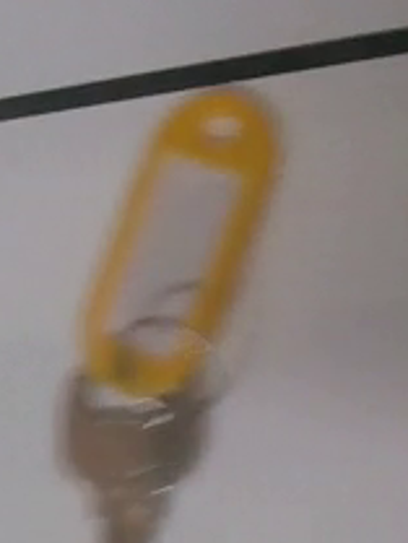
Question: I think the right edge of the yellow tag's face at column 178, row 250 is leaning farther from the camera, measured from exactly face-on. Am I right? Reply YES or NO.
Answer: NO

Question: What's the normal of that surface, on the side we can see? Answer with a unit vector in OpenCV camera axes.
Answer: [-0.46, -0.11, -0.88]

